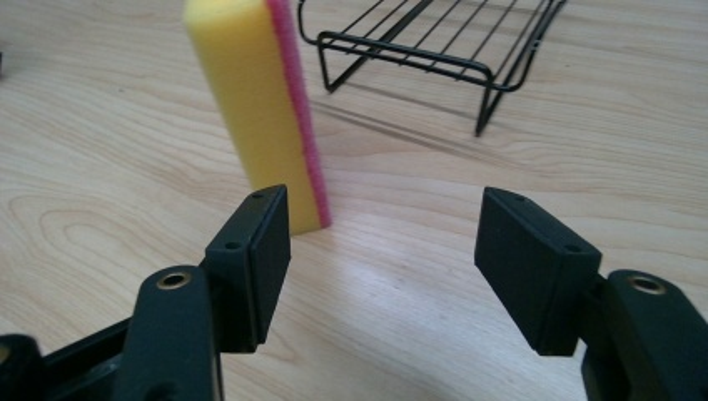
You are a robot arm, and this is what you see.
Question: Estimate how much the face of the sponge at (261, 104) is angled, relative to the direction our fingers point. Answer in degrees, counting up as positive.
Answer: -32

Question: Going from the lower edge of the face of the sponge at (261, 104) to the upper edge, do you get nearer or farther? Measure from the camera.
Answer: Nearer.

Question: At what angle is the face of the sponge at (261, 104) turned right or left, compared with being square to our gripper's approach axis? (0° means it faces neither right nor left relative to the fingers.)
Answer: 13° right.

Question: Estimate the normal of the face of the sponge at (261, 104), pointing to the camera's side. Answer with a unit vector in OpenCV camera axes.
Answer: (0.19, 0.75, -0.63)

